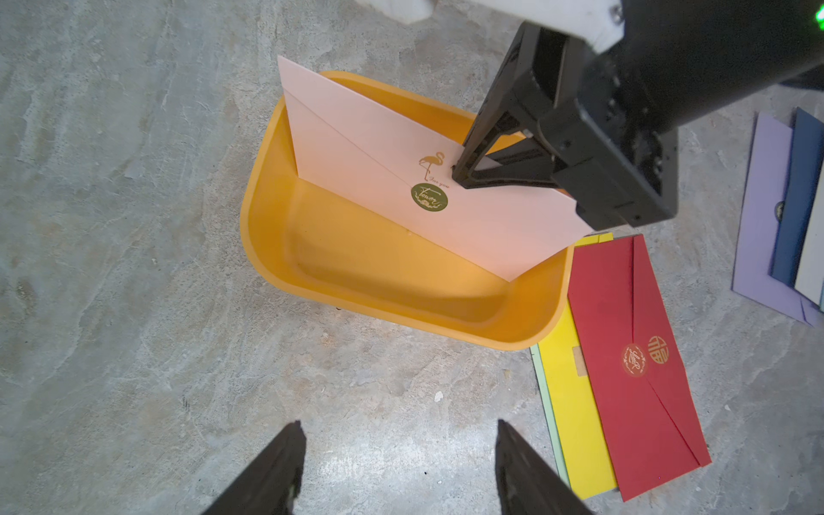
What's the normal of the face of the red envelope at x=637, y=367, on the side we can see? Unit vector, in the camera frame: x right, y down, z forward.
(0.18, -0.18, -0.97)
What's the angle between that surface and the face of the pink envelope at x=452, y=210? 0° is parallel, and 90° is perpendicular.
78 deg.
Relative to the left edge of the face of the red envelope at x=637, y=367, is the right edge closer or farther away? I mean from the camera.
Farther away.
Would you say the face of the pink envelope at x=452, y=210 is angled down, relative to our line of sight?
Yes.
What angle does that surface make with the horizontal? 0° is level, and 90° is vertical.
77 deg.
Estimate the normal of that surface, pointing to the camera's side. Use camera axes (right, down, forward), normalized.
(-0.34, 0.83, -0.43)
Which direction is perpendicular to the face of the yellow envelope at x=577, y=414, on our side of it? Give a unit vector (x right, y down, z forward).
(0.18, -0.17, -0.97)
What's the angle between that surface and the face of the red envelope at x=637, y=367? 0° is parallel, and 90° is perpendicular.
1 deg.
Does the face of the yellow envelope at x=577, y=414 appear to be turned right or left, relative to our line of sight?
Right.
